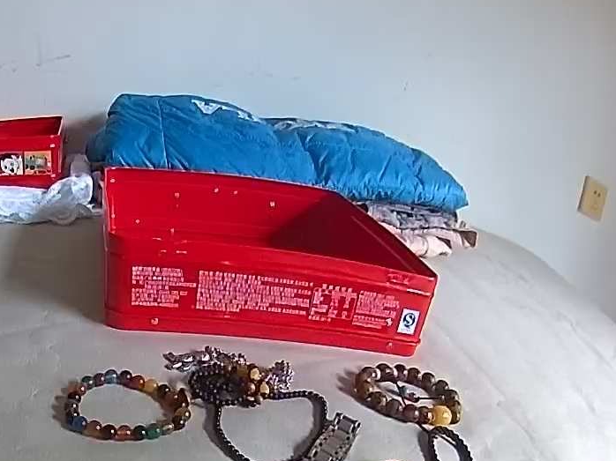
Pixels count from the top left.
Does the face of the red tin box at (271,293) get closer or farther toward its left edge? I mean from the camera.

Closer.

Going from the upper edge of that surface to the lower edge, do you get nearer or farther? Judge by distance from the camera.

Farther.

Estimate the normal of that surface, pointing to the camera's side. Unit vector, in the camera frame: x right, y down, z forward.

(0.32, 0.30, -0.90)

